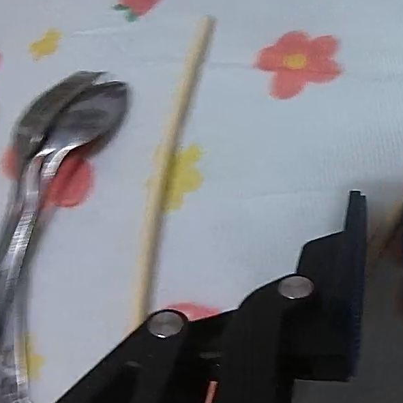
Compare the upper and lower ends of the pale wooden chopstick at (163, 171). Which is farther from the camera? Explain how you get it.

Ends: lower (137, 330); upper (209, 15)
Axis, upper to lower (right, down, forward): (-0.18, 0.93, -0.32)
Result: the upper end

